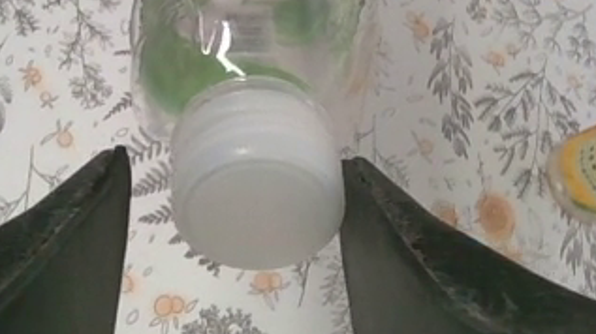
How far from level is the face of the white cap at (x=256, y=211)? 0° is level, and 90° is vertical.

59 deg

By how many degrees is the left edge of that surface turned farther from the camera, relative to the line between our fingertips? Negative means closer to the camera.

-1

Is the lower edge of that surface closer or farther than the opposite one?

farther

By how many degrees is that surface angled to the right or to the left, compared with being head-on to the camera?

3 deg right

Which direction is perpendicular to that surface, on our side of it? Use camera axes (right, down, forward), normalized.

(0.08, 0.64, -0.76)

